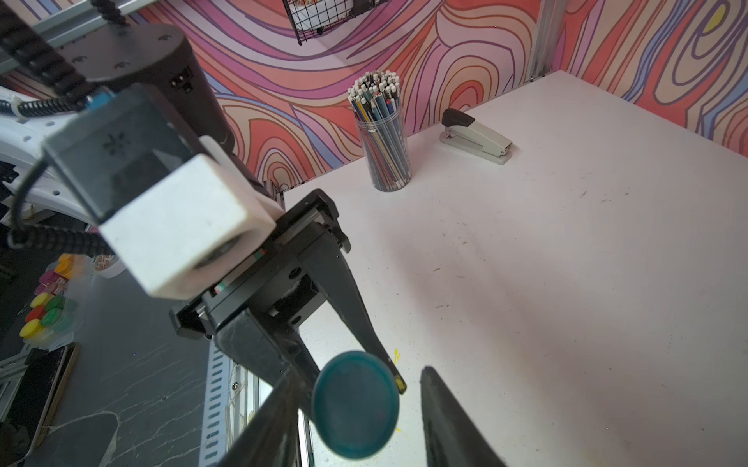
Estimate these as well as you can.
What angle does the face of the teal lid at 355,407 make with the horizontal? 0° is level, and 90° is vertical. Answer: 14°.
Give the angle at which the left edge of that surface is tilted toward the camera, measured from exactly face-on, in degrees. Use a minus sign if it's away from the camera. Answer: -6
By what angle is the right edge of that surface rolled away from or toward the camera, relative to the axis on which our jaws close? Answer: 5° toward the camera.
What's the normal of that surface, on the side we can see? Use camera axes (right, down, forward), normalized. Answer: x=-0.05, y=-0.47, z=-0.88
